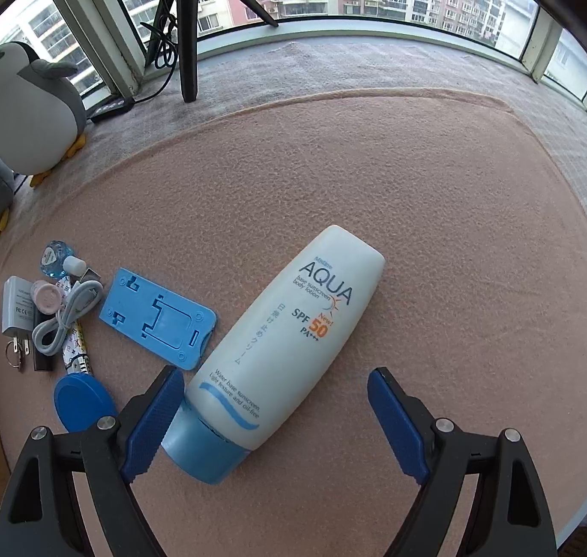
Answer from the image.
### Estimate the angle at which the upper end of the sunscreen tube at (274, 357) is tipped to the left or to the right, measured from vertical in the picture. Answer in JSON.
{"direction": "right", "degrees": 37}

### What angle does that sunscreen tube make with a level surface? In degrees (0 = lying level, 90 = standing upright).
3 degrees

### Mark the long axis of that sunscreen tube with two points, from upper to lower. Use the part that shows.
(358, 237) and (184, 471)

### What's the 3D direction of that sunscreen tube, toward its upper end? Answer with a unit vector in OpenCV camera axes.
(0.58, -0.76, 0.29)

